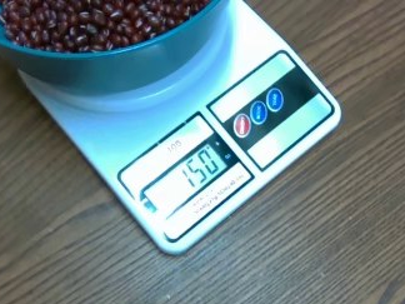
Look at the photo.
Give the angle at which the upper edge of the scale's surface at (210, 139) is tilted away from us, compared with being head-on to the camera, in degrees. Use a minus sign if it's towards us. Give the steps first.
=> Normal (right, down, forward): x=0.10, y=-0.33, z=-0.94
Result: 21
